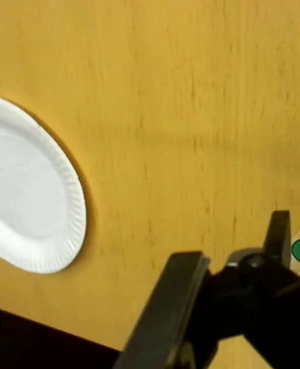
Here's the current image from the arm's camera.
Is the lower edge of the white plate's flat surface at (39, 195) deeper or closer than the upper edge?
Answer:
deeper
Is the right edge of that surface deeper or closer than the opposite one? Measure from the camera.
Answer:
closer
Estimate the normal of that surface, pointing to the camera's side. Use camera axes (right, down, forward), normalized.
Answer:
(-0.66, 0.34, -0.67)
